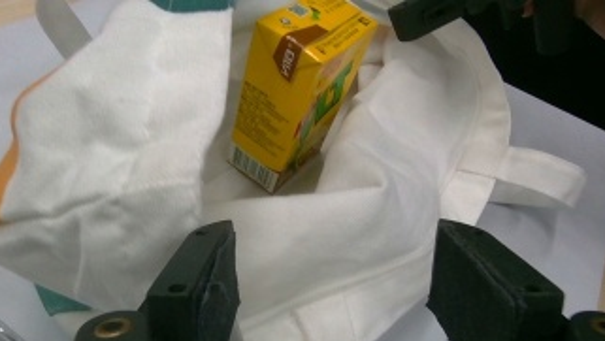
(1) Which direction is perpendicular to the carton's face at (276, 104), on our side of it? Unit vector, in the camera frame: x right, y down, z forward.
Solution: (-0.53, 0.50, -0.68)
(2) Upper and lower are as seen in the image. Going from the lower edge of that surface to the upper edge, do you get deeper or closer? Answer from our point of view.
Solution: Closer.
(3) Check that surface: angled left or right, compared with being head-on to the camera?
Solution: Left.
